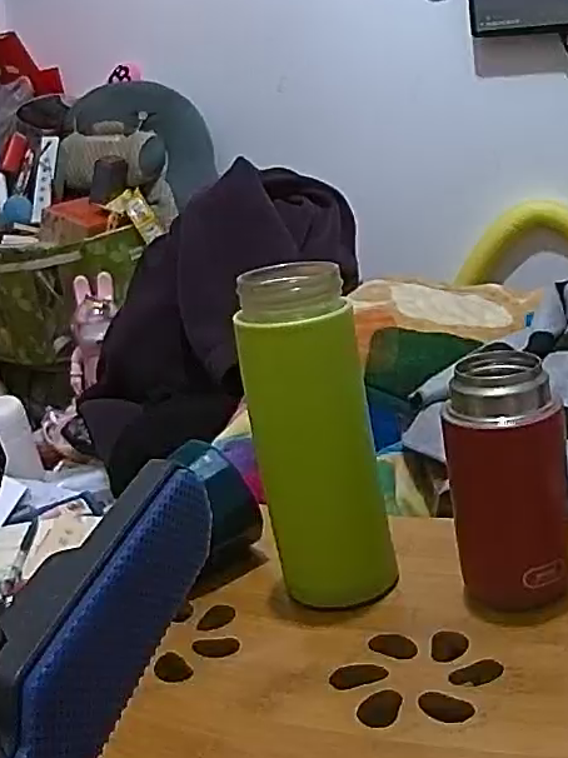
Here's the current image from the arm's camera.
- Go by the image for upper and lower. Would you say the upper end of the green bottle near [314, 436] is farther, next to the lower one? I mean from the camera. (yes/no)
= No.
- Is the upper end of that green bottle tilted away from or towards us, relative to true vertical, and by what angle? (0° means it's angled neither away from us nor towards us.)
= 2 degrees away.
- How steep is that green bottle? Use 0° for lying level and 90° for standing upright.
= 87 degrees.
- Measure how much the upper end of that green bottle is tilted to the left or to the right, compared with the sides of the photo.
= 7 degrees left.
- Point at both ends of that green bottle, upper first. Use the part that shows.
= [295, 262] and [340, 608]
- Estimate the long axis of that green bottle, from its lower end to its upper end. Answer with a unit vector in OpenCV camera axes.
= (-0.11, -0.95, -0.28)
